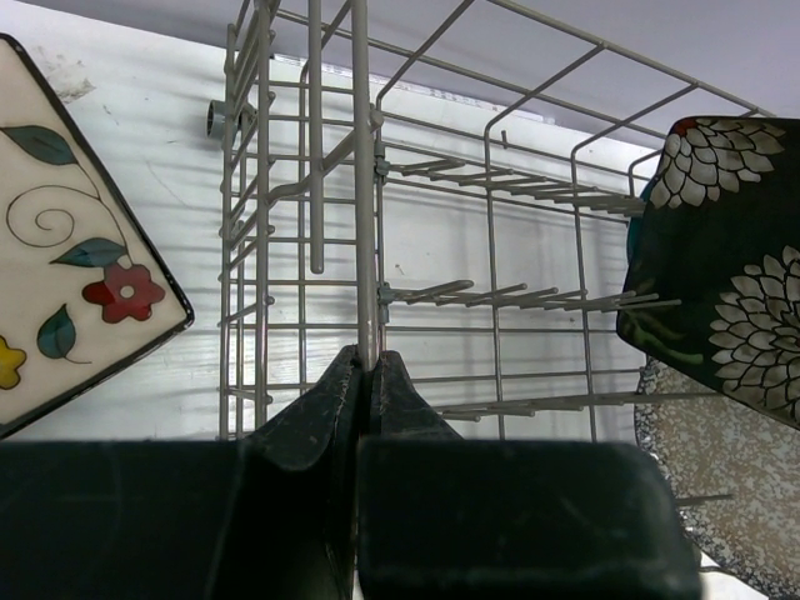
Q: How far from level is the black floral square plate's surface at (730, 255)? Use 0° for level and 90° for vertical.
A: 86 degrees
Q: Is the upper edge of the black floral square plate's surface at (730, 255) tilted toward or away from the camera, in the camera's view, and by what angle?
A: 1 degree toward
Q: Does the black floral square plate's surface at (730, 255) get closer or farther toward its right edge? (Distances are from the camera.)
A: closer
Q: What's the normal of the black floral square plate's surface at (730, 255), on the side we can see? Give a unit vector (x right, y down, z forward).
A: [-0.82, 0.07, -0.57]
